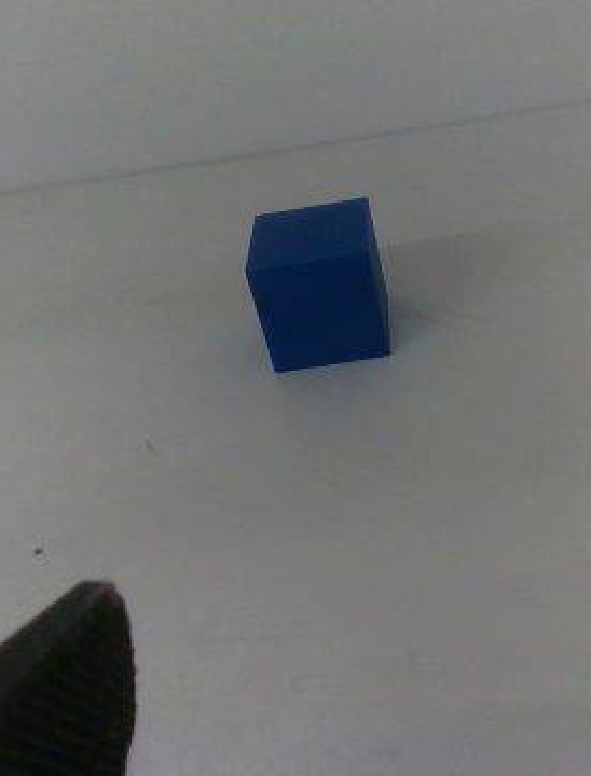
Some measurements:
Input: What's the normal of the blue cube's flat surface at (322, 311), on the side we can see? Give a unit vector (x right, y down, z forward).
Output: x=-0.02, y=0.62, z=-0.78
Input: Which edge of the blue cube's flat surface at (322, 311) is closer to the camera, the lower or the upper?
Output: Upper.
